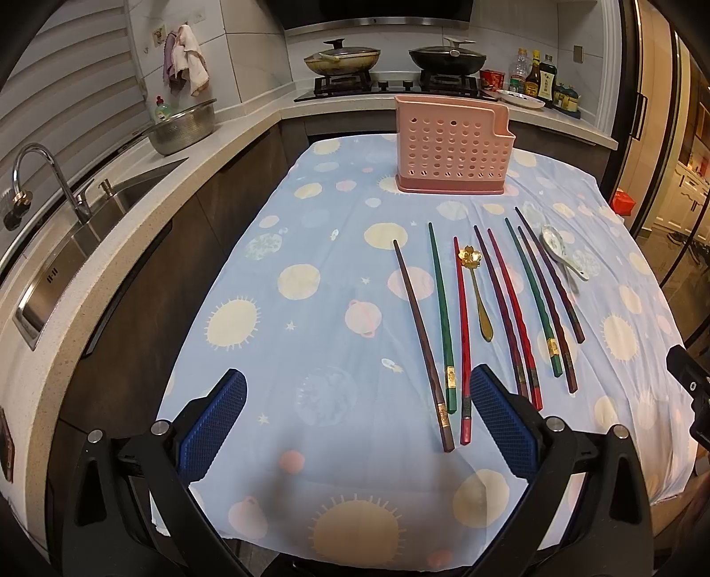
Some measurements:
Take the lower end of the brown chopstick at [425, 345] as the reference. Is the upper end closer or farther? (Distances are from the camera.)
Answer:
farther
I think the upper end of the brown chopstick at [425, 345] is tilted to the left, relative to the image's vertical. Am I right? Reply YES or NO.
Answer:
YES
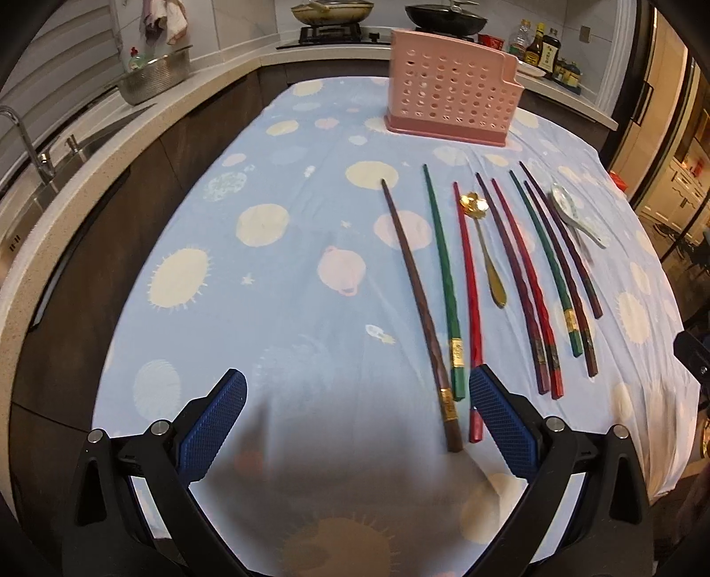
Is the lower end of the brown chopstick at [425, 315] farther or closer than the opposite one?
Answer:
closer
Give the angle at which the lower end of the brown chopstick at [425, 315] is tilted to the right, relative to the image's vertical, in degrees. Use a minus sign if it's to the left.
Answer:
15
